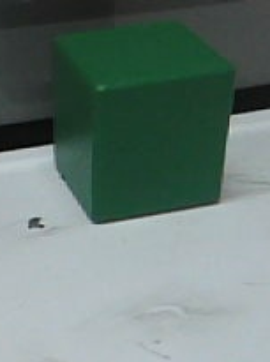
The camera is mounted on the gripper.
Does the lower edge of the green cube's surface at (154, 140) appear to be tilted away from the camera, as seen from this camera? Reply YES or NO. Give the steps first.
Normal (right, down, forward): [0.29, 0.46, -0.84]
Result: YES

